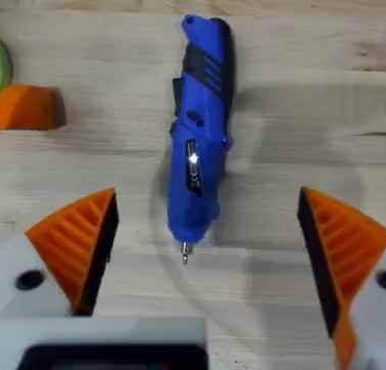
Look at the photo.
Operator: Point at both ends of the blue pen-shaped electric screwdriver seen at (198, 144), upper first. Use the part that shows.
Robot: (215, 18) and (183, 263)
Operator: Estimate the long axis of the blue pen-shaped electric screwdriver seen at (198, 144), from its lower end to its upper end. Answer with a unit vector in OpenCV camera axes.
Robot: x=0.13, y=-0.99, z=-0.10
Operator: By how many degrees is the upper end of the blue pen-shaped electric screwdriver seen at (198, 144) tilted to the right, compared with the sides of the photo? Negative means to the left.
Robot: 7
